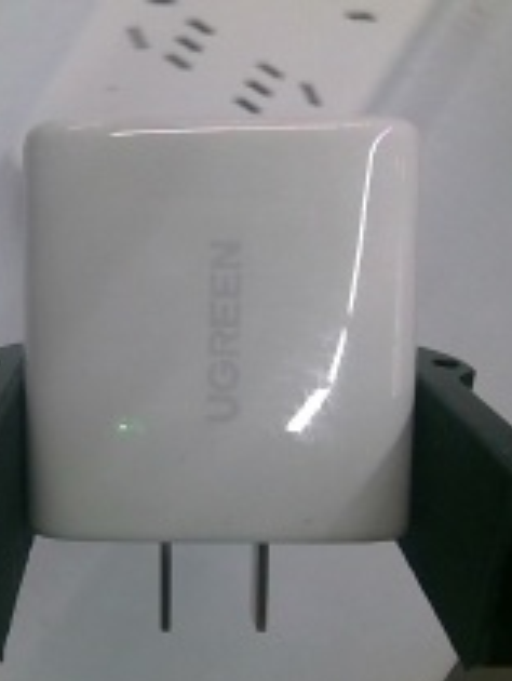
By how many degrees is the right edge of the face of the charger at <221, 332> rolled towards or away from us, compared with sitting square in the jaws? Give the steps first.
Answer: Normal (right, down, forward): x=0.12, y=0.02, z=-0.99
Line between the fingertips: x=0.99, y=0.01, z=0.15
Result: towards by 2°
